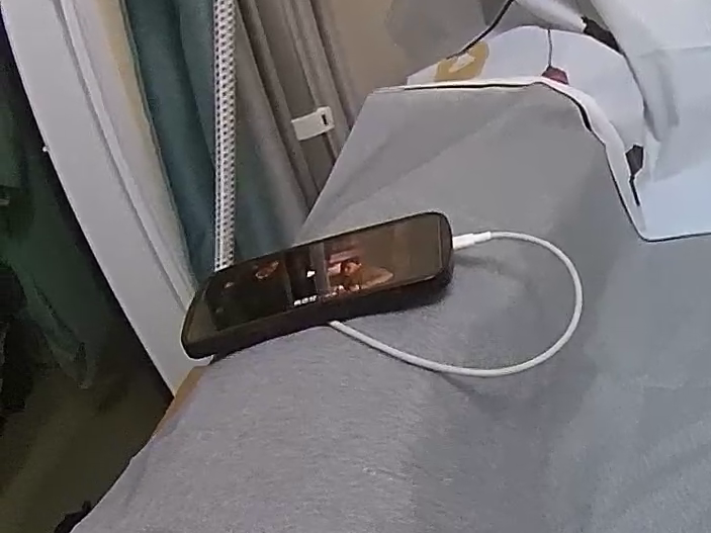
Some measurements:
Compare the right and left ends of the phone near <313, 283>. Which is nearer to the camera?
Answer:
Right.
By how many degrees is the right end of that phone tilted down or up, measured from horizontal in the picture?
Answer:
Up by 16 degrees.
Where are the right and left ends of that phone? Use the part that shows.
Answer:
<454, 246> and <177, 326>
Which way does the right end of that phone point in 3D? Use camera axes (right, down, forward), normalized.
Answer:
(0.96, -0.22, -0.19)
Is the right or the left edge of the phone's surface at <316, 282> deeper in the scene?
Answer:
Left.
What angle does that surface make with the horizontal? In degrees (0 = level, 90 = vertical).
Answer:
5 degrees.
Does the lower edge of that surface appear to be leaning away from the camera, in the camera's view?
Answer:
No.
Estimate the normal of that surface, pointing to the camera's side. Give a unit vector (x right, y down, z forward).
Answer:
(-0.29, -0.82, -0.49)
